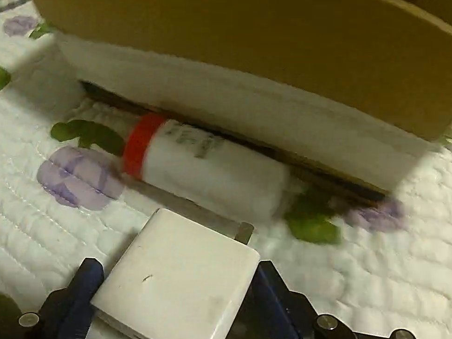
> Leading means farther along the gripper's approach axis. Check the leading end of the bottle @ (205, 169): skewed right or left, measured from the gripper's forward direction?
Left.
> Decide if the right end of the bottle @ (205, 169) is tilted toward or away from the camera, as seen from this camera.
Toward.
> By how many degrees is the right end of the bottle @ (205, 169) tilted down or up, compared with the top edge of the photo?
Down by 24°.
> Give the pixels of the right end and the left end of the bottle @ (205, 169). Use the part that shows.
(280, 203) and (128, 136)
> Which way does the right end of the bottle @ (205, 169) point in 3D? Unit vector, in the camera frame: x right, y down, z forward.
(0.91, 0.40, -0.07)
